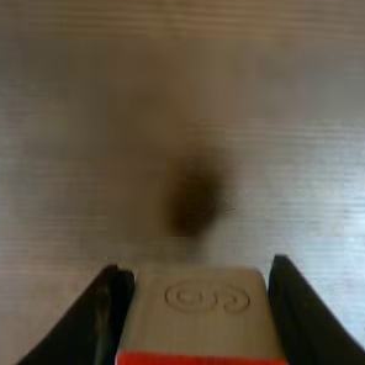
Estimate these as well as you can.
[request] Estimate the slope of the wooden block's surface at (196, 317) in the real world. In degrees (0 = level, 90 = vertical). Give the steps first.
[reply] Normal (right, down, forward): (0.04, -0.96, -0.29)
Up: (0.04, 0.46, -0.89)
Result: 80 degrees
